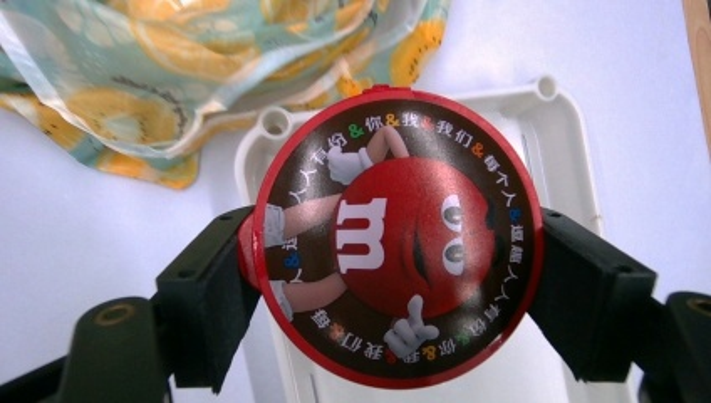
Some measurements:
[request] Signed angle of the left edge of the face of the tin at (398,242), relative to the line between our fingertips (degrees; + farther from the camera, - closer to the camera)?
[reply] -2
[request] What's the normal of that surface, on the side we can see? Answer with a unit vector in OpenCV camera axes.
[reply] [0.05, 0.03, -1.00]
